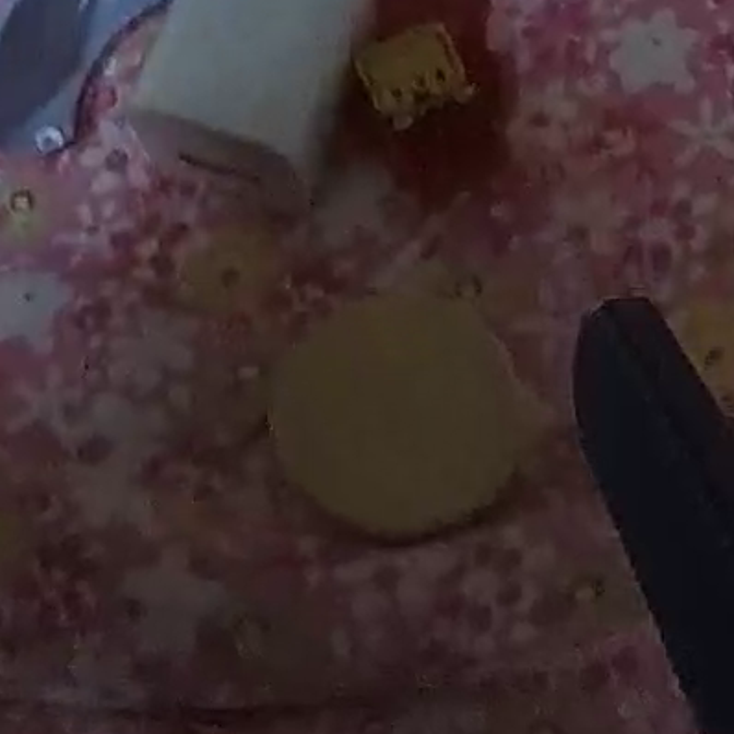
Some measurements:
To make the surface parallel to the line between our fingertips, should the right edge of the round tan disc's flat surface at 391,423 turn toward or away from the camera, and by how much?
Turn it away from the camera by 8 degrees.

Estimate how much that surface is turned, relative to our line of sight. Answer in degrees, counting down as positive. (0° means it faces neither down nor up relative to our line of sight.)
-12

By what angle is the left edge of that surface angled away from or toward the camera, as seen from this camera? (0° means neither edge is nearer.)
Away by 2 degrees.

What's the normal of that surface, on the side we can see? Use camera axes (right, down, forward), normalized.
(-0.05, -0.25, -0.97)

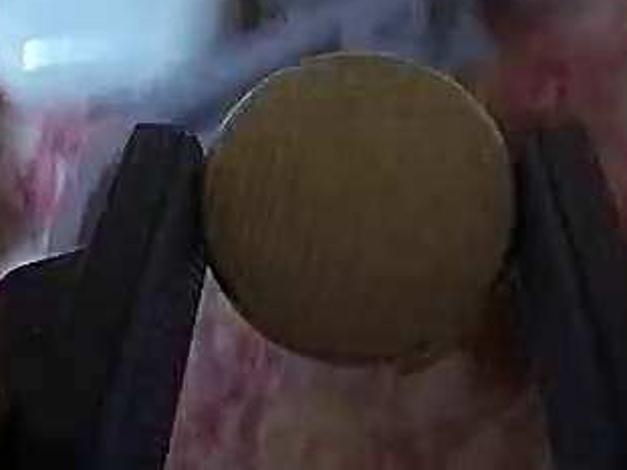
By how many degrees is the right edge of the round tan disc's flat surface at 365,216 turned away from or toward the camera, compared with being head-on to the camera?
Toward by 2 degrees.

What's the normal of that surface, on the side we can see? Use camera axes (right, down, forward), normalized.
(-0.07, 0.06, -1.00)

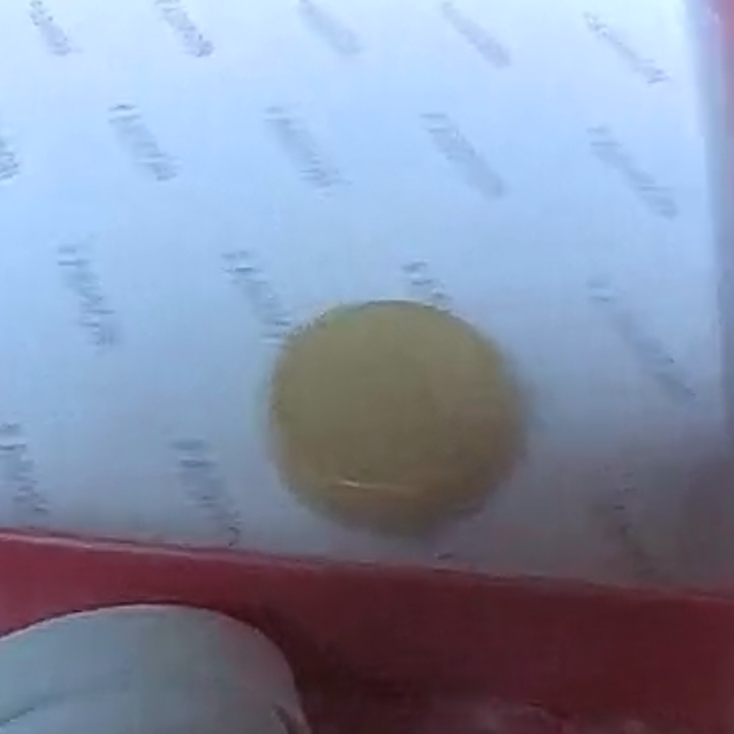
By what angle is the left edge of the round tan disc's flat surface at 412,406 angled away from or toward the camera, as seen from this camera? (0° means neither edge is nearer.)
Away by 6 degrees.

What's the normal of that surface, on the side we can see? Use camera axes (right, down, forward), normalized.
(-0.12, -0.61, -0.78)

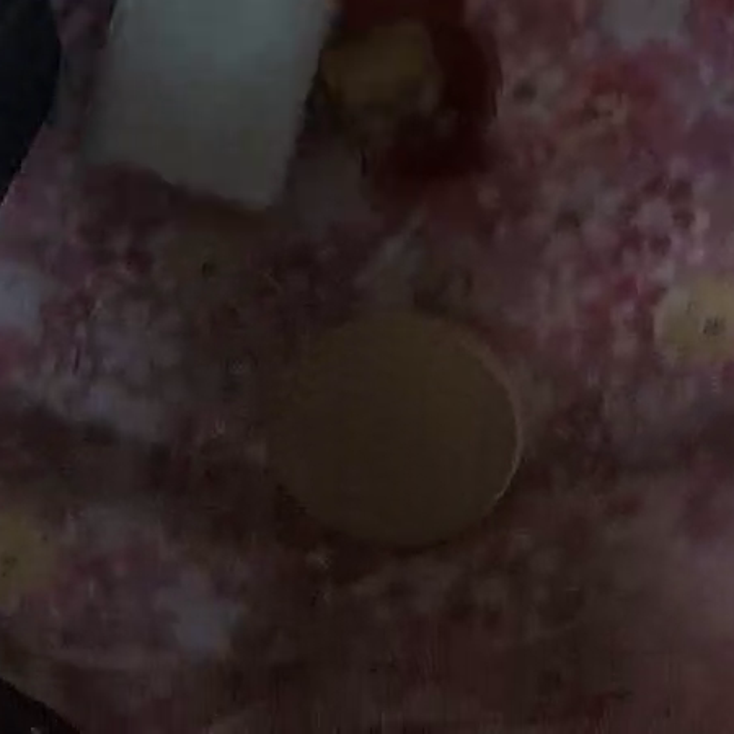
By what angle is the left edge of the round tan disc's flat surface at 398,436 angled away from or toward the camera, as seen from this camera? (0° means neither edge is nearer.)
Away by 2 degrees.

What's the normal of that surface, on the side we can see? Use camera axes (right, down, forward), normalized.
(-0.06, 0.12, -0.99)

